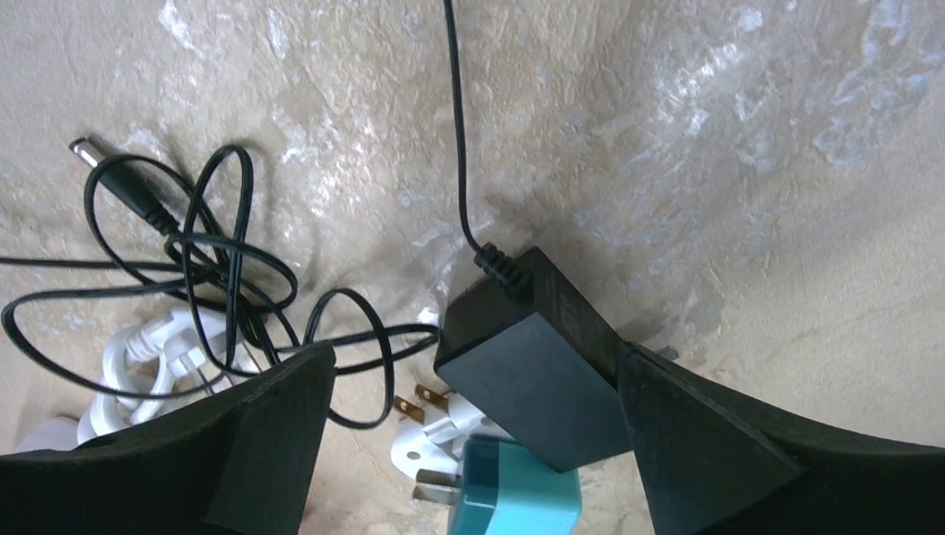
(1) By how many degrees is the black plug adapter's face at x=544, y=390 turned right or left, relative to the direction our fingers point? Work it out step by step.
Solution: Normal (right, down, forward): (-0.12, 0.56, -0.82)
Fingers: (0.01, -0.72, 0.70)
Result: Left by 6°.
